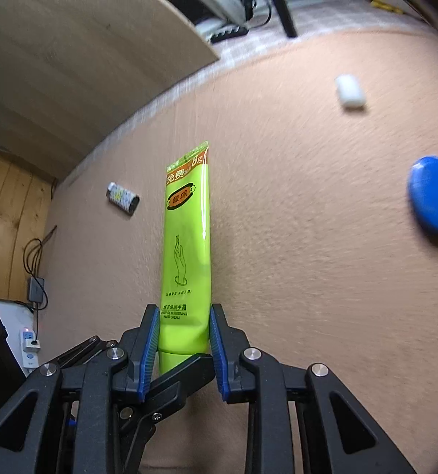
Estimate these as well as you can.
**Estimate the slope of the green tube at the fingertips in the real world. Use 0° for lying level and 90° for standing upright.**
0 degrees

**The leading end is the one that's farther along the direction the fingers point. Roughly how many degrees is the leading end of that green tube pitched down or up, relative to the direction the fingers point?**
61 degrees up

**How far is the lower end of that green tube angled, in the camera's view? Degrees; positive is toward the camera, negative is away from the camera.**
17

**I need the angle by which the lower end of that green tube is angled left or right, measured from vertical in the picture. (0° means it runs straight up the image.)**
2 degrees left

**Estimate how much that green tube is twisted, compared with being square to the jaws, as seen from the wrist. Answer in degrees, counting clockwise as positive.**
2

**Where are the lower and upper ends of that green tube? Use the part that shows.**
<182, 374> and <189, 141>

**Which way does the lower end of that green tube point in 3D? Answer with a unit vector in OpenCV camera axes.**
x=0.01, y=0.95, z=-0.31

